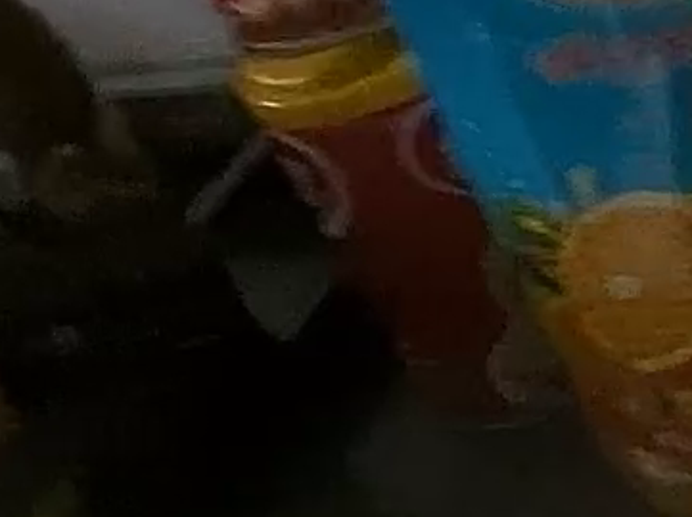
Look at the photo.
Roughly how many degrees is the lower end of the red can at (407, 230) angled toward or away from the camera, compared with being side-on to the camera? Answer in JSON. {"direction": "away", "degrees": 32}
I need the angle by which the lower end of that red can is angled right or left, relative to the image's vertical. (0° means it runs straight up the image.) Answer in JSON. {"direction": "right", "degrees": 29}
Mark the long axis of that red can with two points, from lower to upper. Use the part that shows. (521, 435) and (297, 25)
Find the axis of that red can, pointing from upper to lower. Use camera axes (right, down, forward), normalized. [0.45, 0.73, 0.51]
